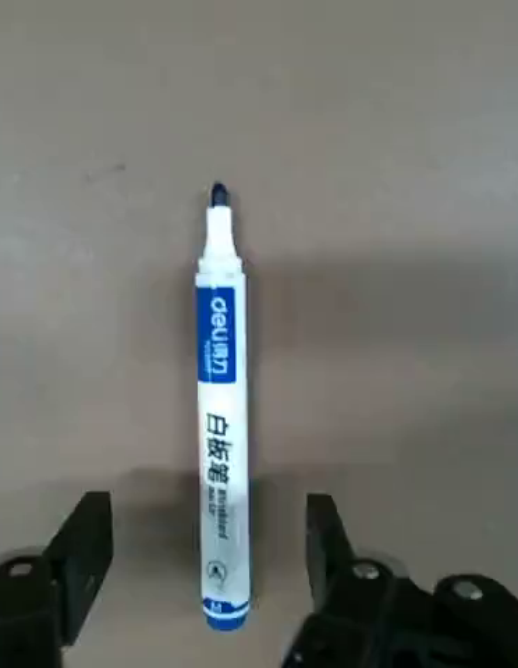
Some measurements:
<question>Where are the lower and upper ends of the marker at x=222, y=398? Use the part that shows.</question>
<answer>x=226, y=630 and x=218, y=182</answer>
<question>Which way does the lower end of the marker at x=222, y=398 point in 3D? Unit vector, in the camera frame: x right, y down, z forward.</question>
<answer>(0.01, 1.00, 0.09)</answer>
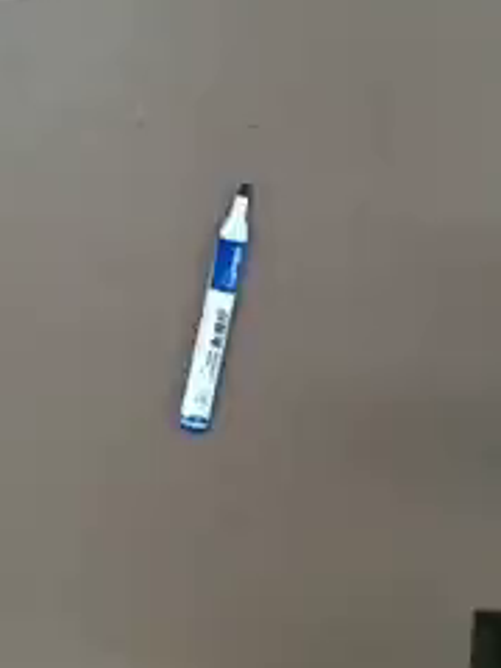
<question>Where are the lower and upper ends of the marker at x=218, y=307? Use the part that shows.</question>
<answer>x=191, y=431 and x=244, y=184</answer>
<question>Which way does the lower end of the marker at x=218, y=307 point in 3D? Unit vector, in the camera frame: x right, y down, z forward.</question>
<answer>(-0.21, 0.97, 0.14)</answer>
